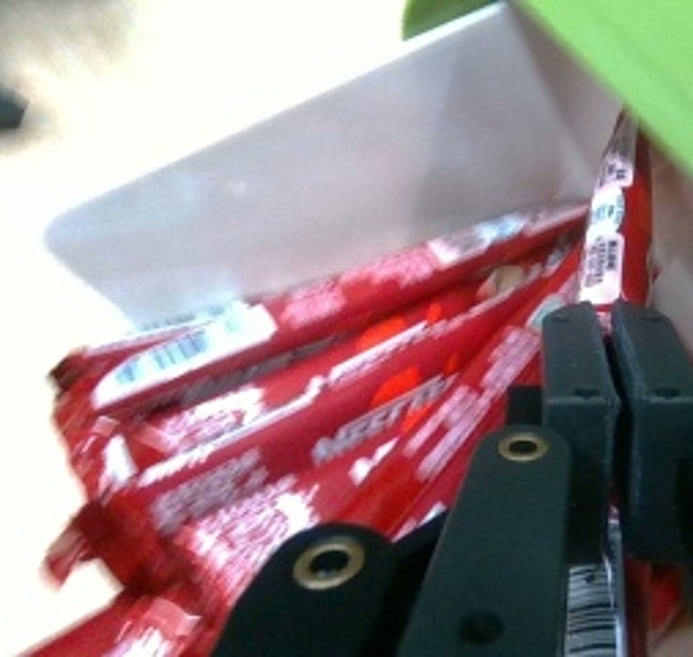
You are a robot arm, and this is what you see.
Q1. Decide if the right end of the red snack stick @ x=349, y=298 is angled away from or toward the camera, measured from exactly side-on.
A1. away from the camera

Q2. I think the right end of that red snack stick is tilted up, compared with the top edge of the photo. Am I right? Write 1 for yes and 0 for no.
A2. 1

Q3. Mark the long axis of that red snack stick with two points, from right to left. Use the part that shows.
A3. x=585, y=208 and x=52, y=413

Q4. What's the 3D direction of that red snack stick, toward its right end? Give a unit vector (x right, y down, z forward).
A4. x=0.89, y=-0.38, z=0.26

